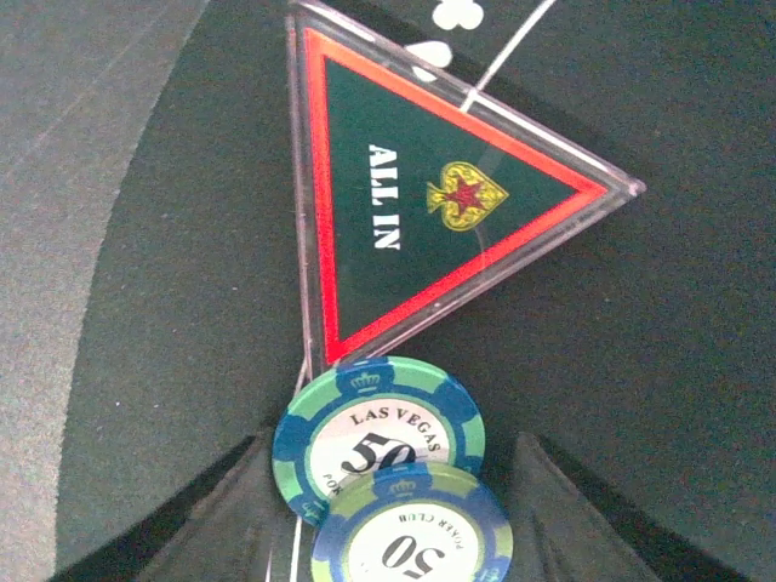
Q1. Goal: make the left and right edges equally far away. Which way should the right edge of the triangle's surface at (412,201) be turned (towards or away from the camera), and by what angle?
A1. turn it towards the camera by 3°

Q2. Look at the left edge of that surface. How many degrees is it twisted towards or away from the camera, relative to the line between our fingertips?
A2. towards the camera by 1°

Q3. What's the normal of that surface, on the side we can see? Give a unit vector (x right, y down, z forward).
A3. (0.00, 0.09, -1.00)

